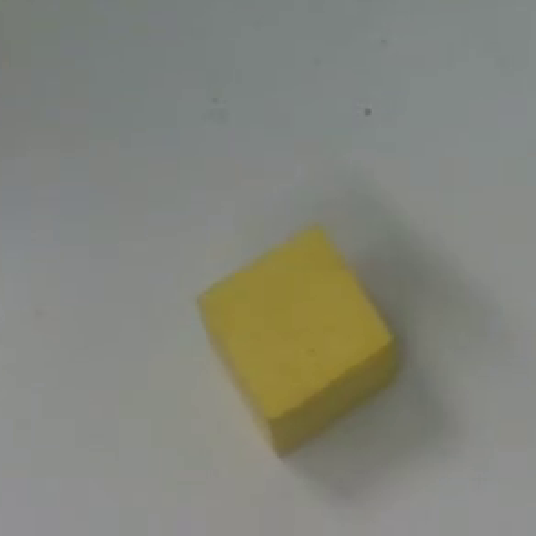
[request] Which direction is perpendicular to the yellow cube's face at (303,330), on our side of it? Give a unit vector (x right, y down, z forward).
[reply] (-0.07, -0.32, -0.95)
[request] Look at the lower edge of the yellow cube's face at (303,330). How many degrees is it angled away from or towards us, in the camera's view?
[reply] Towards by 16°.
